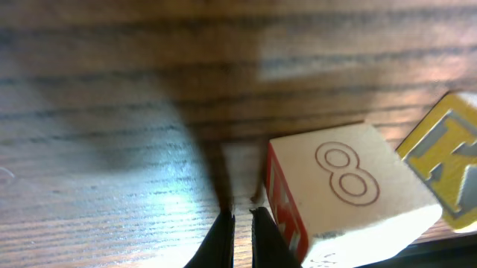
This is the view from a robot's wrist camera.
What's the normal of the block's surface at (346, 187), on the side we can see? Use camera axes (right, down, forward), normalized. [-0.08, -0.67, -0.74]
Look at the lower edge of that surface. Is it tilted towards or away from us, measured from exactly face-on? Towards us
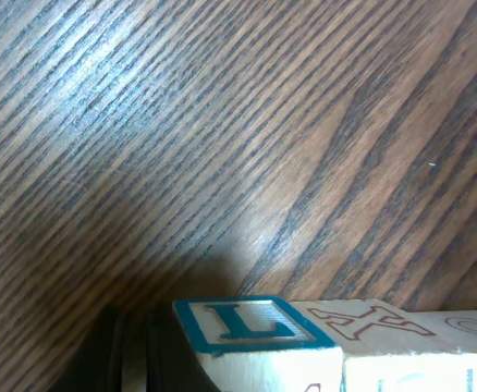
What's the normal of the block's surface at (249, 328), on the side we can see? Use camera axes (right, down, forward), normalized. [0.04, -0.99, -0.13]
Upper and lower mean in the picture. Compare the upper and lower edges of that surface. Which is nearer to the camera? The lower edge
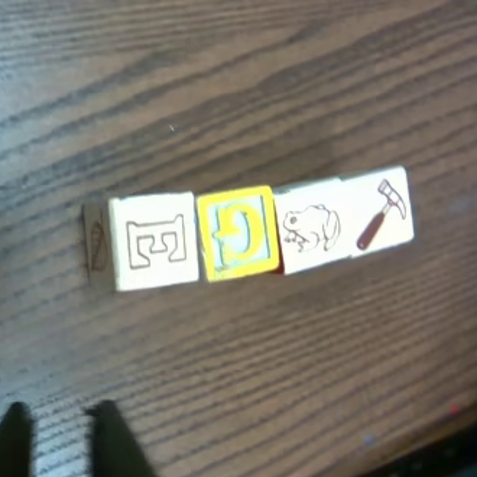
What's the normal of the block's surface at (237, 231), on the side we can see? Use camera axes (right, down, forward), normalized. [0.58, -0.01, -0.81]
